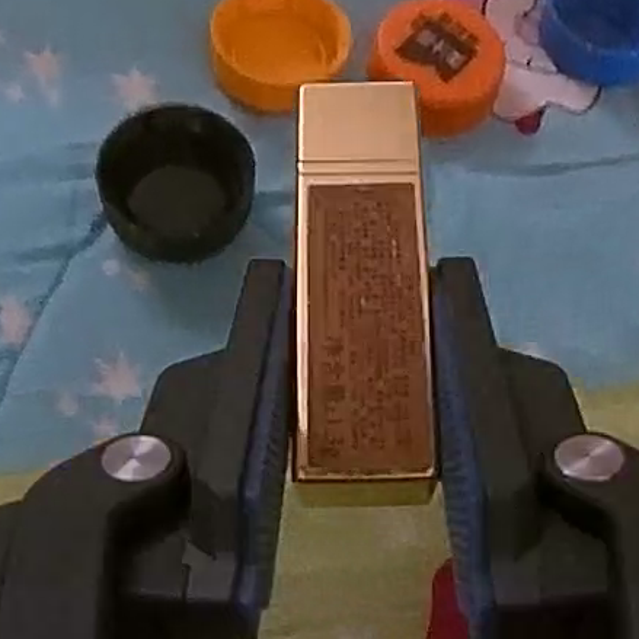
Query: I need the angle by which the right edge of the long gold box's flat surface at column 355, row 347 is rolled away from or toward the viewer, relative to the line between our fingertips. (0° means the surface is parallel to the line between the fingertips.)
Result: 1 deg toward
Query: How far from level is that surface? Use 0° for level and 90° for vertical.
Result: 12 deg
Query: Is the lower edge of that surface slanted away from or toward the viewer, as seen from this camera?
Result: toward
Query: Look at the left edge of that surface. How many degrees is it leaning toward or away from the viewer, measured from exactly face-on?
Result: 0 deg
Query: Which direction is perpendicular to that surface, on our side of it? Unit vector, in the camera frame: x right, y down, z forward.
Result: (-0.04, -0.30, -0.95)
